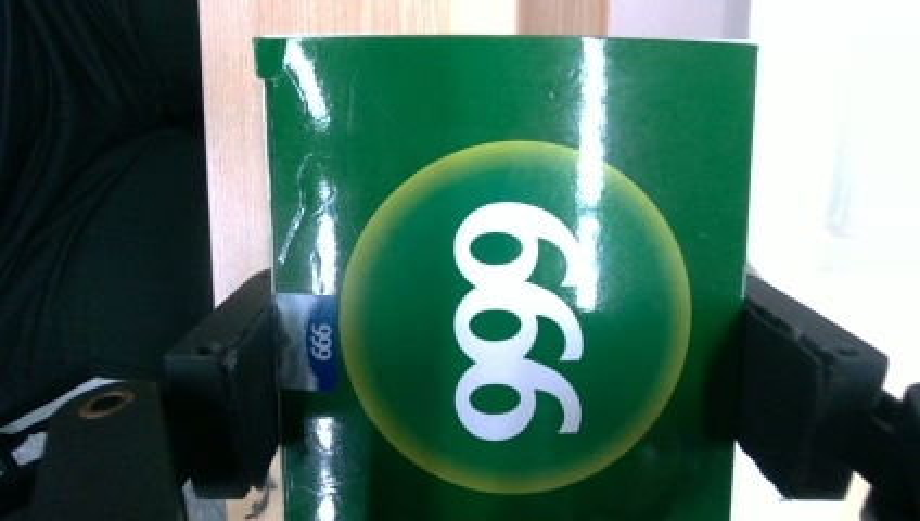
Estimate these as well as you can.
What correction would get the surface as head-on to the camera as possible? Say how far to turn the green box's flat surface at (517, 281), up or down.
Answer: turn it up by 9°
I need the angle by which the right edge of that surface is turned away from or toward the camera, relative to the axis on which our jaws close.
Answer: away from the camera by 1°
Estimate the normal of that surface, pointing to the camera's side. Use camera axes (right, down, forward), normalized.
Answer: x=0.03, y=0.11, z=-0.99
